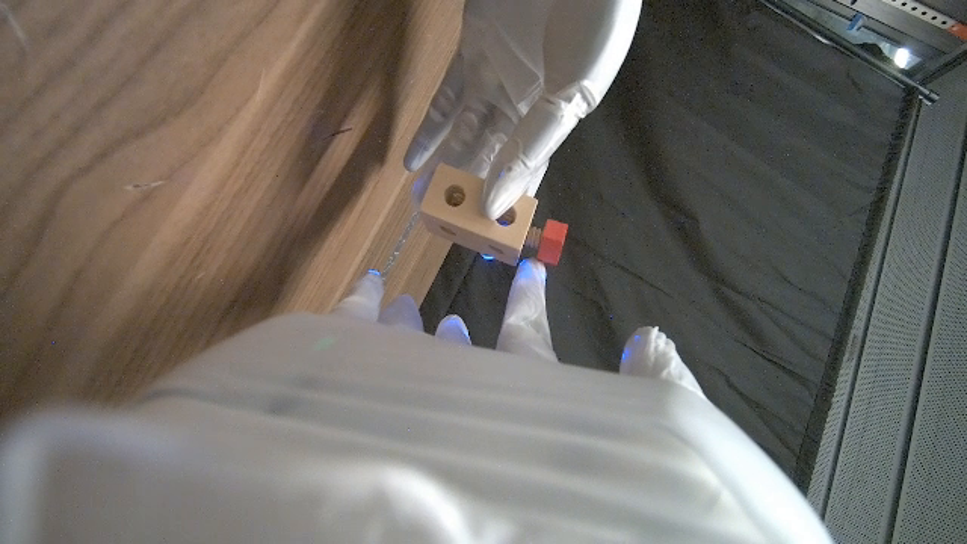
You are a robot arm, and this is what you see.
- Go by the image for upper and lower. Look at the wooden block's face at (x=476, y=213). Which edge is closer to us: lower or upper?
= The lower edge
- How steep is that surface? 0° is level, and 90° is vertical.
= 90 degrees
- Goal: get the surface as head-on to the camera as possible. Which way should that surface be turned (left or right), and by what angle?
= Turn it 2 degrees right
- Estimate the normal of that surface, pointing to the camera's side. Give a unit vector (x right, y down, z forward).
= (-0.01, -0.19, -0.98)
